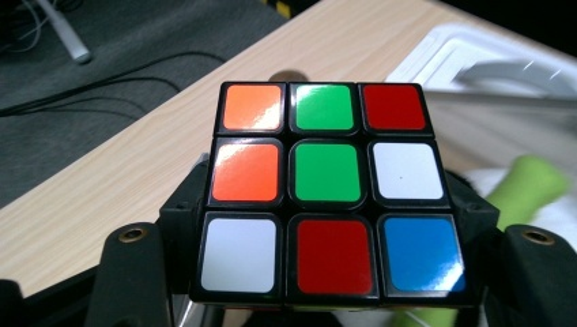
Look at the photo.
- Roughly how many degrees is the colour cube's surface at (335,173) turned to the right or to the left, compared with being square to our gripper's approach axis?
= 2° left
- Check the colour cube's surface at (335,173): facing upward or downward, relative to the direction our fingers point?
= Up
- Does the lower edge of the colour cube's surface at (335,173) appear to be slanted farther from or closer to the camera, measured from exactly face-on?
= Closer
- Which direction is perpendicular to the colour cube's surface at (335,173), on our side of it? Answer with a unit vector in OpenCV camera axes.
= (-0.02, -0.47, -0.88)
